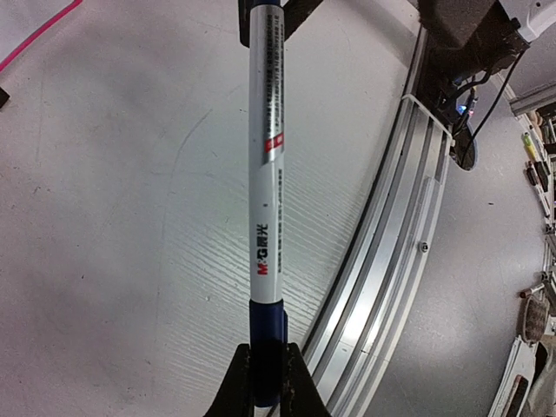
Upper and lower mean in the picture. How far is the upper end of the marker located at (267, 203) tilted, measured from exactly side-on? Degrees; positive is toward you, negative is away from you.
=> 6
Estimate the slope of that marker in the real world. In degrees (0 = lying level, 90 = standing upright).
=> 14 degrees
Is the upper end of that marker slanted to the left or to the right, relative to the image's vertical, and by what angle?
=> 0 degrees
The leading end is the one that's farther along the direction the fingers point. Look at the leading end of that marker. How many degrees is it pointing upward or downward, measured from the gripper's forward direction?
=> 68 degrees upward
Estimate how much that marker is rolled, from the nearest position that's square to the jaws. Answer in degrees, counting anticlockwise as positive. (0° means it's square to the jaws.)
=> -1
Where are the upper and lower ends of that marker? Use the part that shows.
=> (268, 0) and (266, 407)
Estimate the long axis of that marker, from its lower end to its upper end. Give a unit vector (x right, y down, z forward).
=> x=0.01, y=-1.00, z=-0.08
